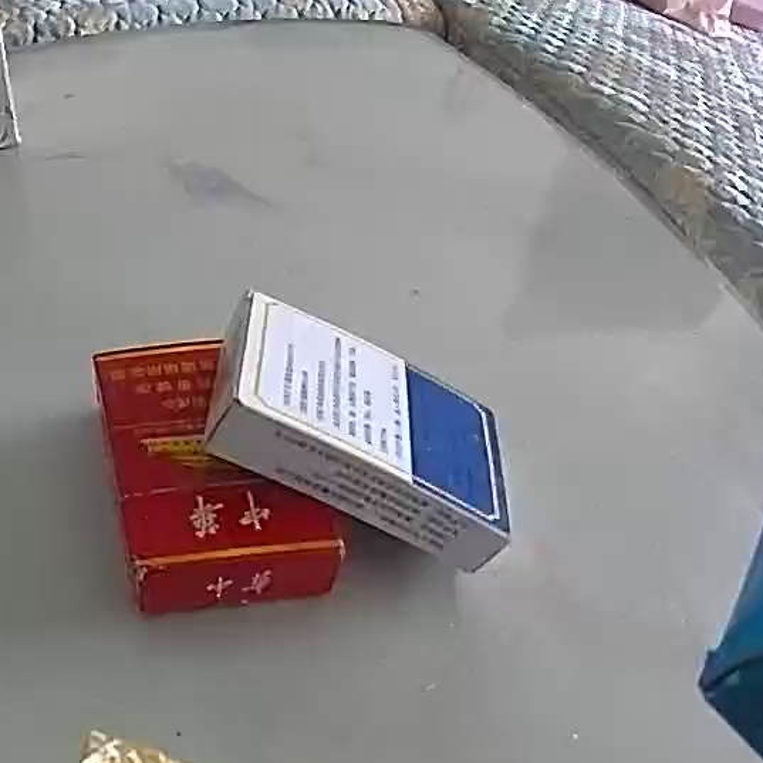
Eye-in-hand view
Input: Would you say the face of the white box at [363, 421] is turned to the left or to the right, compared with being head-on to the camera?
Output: to the right
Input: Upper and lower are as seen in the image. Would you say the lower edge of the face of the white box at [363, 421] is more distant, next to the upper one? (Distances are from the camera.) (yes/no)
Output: no
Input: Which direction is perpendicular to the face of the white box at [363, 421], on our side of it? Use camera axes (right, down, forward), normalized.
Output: x=0.54, y=-0.69, z=-0.49
